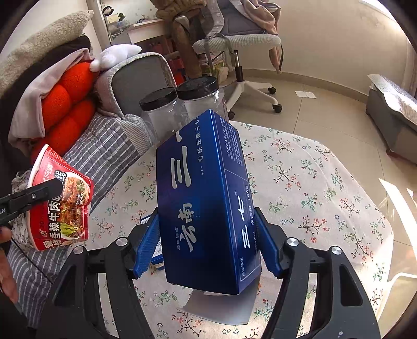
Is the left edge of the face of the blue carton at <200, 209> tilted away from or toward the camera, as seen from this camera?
away from the camera

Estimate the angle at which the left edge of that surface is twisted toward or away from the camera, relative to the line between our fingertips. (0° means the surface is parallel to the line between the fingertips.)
away from the camera by 36°

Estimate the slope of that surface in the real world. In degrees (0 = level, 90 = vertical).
32°

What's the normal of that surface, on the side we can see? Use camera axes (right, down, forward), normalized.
(-0.58, -0.24, -0.78)

